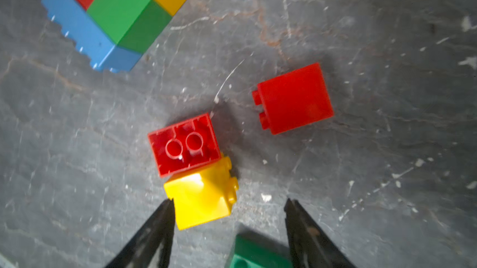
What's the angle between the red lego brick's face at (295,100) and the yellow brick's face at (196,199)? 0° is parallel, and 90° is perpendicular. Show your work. Normal (right, down, forward): (-0.09, 0.20, -0.98)
Other normal: (-0.09, 0.22, -0.97)
Result: 2°
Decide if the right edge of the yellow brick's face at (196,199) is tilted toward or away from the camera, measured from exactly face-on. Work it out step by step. Normal (right, down, forward): (-0.09, 0.22, -0.97)
Result: toward the camera
